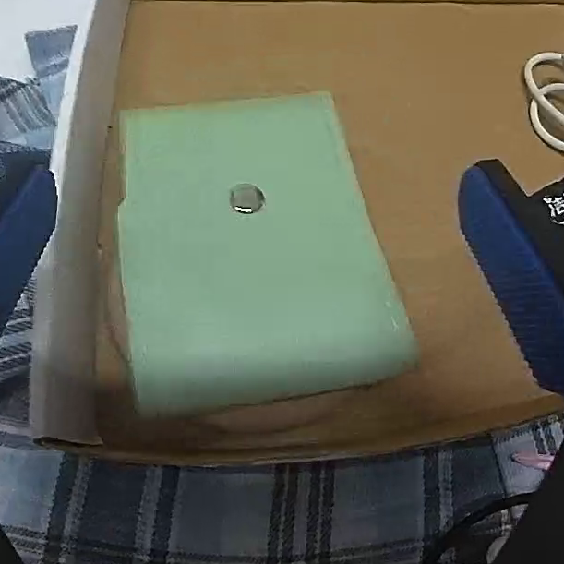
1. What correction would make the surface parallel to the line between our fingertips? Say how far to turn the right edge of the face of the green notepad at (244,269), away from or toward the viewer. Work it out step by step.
Normal (right, down, forward): (0.13, -0.40, -0.91)
Line between the fingertips: (1.00, -0.01, 0.06)
Result: Turn it toward the viewer by 5 degrees
